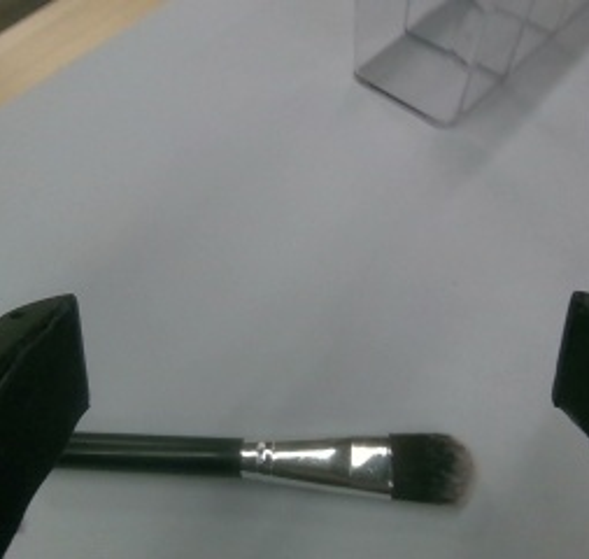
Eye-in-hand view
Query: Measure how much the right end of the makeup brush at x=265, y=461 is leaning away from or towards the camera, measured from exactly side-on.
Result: Towards the camera by 6°
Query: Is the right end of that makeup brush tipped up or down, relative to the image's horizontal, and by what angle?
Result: Down by 3°
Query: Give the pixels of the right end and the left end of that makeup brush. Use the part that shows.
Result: x=472, y=470 and x=61, y=450
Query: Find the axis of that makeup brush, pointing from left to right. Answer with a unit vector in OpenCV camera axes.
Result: (1.00, 0.02, -0.04)
